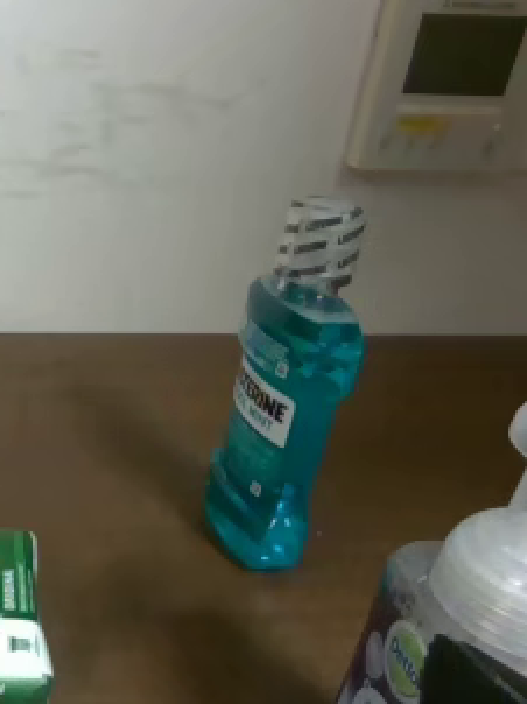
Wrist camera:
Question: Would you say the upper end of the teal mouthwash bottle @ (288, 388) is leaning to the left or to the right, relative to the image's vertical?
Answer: To the right.

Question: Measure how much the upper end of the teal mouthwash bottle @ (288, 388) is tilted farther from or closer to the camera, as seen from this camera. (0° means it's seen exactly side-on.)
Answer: Closer to the camera by 22 deg.

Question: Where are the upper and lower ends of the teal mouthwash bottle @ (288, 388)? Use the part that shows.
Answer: (332, 199) and (245, 567)

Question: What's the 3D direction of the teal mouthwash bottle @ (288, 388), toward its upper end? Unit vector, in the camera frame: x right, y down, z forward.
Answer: (0.18, -0.93, -0.32)

